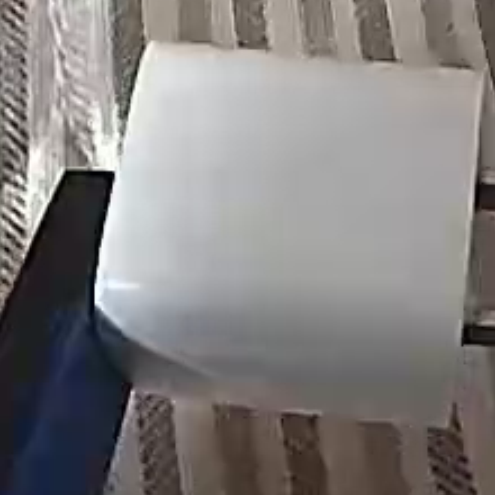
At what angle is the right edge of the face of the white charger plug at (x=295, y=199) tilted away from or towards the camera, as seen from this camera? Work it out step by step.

Normal (right, down, forward): [-0.08, -0.28, -0.96]
Result: towards the camera by 3°

